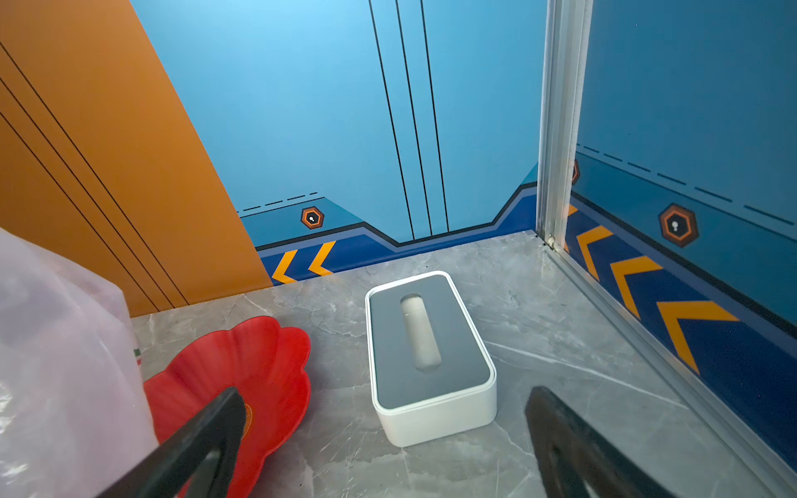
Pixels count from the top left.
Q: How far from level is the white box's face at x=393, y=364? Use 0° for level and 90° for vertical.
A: 0 degrees
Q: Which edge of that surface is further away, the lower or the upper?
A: The upper edge
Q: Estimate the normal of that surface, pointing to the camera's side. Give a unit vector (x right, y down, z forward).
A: [-0.19, -0.83, -0.53]
